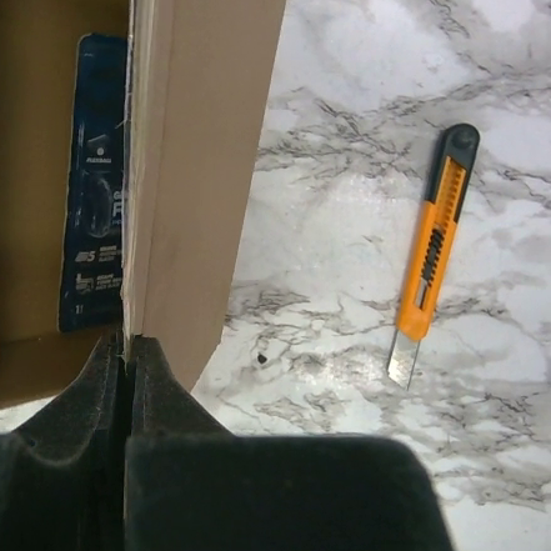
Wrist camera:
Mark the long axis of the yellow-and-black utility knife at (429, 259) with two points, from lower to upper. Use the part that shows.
(397, 385) and (463, 123)

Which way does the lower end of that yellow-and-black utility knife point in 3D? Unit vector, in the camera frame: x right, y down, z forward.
x=-0.17, y=0.97, z=0.17

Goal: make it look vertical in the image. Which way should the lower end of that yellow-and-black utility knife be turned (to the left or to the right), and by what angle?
turn it to the right by 14 degrees

